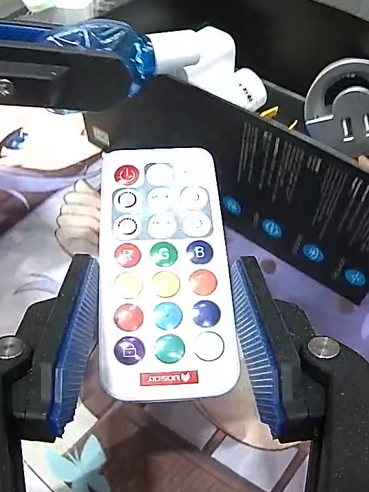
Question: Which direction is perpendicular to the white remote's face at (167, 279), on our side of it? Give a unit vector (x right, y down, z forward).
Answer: x=0.02, y=-0.40, z=-0.92

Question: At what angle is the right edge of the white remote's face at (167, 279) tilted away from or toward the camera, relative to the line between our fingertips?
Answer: 1° toward

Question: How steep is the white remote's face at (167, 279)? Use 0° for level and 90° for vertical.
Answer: 10°

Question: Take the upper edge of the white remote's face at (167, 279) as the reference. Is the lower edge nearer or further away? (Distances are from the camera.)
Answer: Nearer

